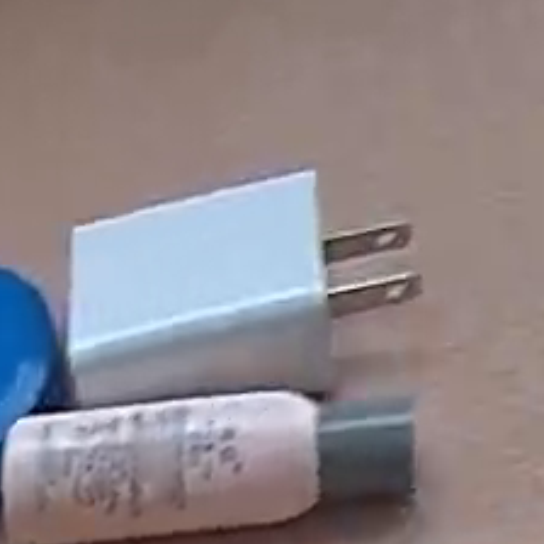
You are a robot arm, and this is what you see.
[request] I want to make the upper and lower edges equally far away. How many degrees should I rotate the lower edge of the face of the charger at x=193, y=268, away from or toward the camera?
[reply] Turn it away from the camera by 44°
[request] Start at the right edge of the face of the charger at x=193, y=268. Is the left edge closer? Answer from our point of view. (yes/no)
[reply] No
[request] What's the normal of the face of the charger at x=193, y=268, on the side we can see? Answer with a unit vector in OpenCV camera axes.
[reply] (-0.15, -0.68, -0.72)
